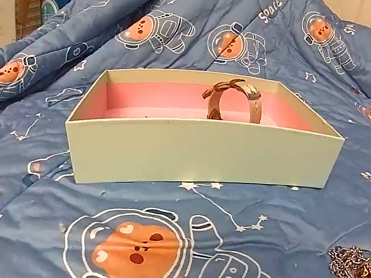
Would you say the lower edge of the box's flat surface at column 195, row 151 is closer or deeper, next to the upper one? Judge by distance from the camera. Deeper
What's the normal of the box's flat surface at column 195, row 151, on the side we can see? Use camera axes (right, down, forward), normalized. x=0.08, y=0.45, z=-0.89
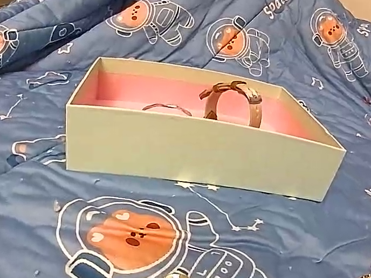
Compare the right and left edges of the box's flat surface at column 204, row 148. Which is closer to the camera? Left
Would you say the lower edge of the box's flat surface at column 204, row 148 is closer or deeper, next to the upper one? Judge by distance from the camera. Deeper
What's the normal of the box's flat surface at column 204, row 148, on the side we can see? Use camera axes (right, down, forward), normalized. x=0.09, y=0.44, z=-0.90
